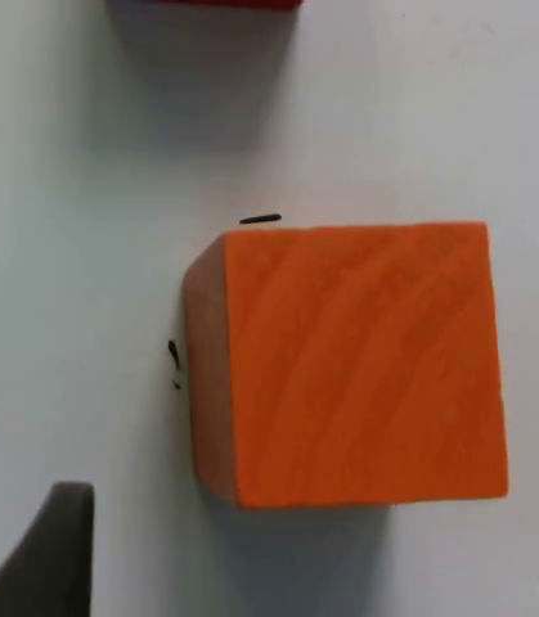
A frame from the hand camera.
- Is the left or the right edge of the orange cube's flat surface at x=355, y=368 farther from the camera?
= The right edge.
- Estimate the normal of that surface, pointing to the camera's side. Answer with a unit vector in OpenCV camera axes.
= (0.19, -0.13, -0.97)
